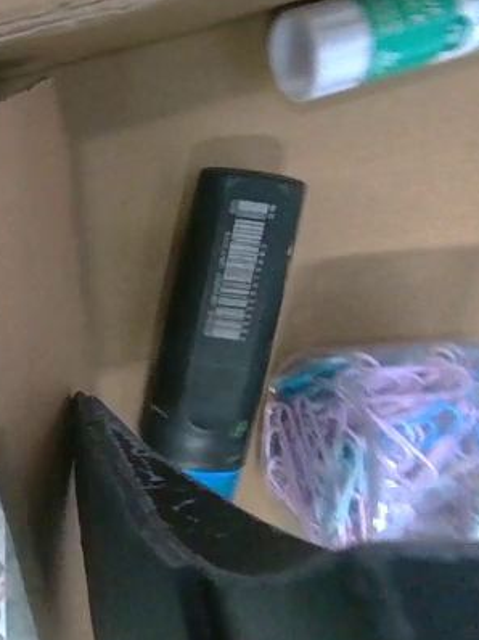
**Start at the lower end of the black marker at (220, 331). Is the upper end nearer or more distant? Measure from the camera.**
Nearer

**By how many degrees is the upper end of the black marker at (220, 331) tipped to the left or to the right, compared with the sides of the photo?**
Right by 15 degrees

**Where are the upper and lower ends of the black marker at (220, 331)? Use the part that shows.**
(262, 173) and (179, 484)

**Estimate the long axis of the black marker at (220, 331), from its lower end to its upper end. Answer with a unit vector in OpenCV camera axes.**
[0.25, -0.95, -0.17]

